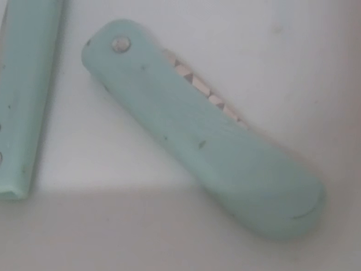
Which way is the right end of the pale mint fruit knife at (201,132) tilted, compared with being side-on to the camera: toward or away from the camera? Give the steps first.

Ends: right (306,233); left (92,29)
Axis, left to right (right, down, forward): (0.71, 0.62, -0.34)
Result: Toward.

